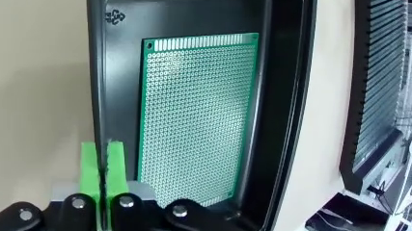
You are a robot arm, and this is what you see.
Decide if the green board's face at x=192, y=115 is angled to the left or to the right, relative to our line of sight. right
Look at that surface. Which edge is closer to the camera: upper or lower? upper
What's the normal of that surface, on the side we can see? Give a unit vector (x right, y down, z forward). x=0.57, y=0.37, z=-0.73
